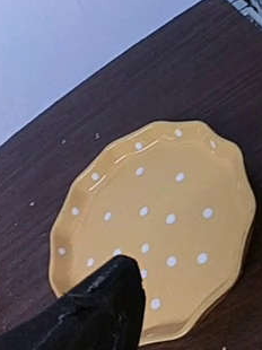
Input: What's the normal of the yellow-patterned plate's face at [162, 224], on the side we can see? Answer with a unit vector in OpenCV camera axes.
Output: x=-0.58, y=-0.50, z=-0.64
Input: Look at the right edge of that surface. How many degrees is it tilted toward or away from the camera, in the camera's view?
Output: Toward by 36°
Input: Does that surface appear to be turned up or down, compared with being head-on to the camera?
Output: Up
